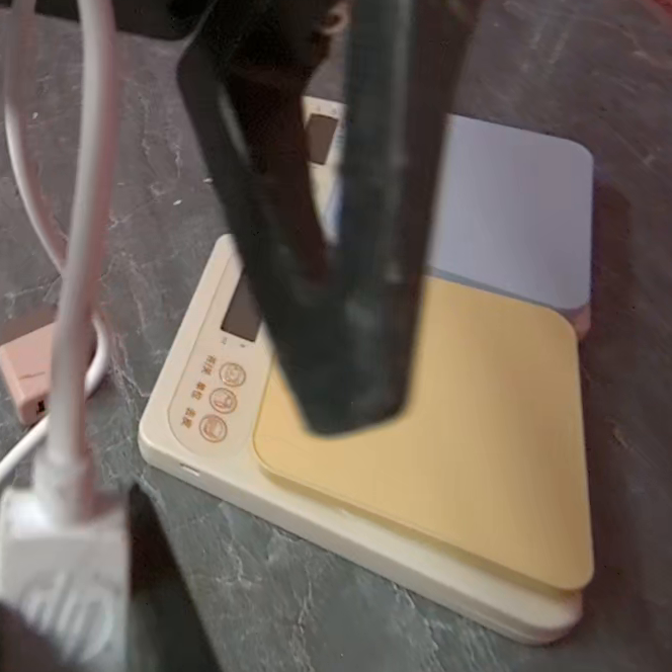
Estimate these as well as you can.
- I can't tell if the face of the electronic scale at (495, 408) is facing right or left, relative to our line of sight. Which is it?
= Right.
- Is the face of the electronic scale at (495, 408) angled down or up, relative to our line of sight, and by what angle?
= 34° up.
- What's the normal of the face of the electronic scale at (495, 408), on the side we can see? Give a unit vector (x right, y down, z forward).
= [0.18, -0.59, -0.79]
